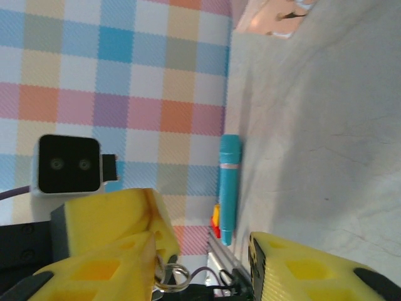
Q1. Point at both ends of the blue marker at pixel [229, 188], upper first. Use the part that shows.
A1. [231, 134] and [226, 245]

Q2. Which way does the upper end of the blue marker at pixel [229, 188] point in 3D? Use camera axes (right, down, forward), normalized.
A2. (0.04, -1.00, -0.08)

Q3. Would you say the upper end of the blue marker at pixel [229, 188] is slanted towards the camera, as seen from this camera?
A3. Yep

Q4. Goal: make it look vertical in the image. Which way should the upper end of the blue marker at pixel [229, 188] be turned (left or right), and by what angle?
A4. Turn it 3° left

